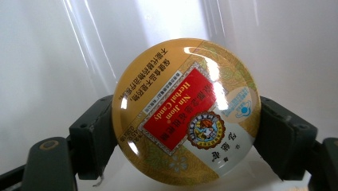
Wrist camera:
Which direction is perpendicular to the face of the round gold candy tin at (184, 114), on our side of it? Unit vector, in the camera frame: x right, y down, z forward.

[0.03, 0.14, -0.99]

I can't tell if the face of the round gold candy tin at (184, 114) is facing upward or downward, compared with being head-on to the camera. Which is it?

downward

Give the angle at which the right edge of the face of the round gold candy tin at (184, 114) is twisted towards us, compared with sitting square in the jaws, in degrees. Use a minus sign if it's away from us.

-1

